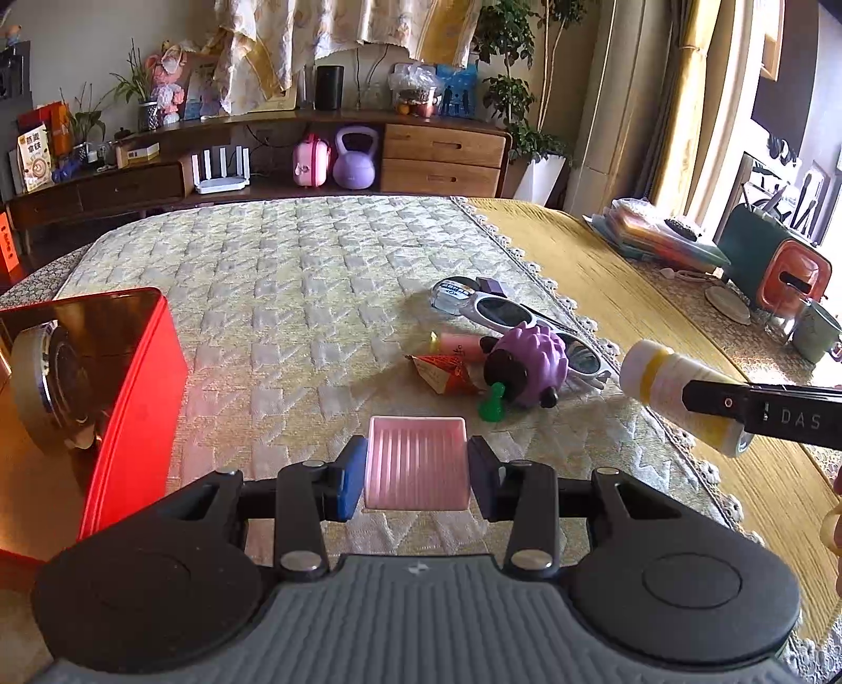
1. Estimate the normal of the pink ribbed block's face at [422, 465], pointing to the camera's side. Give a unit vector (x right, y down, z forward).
[0.04, -0.65, -0.76]
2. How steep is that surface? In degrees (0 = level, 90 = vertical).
12°
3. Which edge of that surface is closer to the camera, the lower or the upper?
the lower edge
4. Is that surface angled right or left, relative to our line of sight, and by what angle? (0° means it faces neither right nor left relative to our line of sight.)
right by 3°
